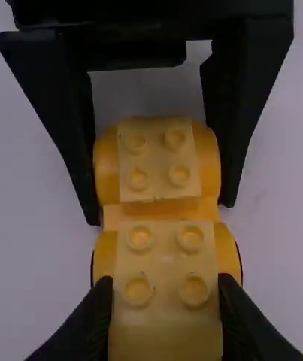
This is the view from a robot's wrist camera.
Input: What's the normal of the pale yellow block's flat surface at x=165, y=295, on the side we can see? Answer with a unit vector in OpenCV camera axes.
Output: x=-0.05, y=-0.53, z=-0.84
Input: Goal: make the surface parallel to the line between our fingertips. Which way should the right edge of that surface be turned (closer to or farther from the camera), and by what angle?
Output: turn it 1 degree closer to the camera
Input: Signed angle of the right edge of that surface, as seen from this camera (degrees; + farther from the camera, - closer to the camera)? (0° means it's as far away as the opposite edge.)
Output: -1
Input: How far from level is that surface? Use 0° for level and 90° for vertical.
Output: 9 degrees
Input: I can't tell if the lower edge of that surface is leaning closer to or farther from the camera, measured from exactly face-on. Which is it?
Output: closer to the camera
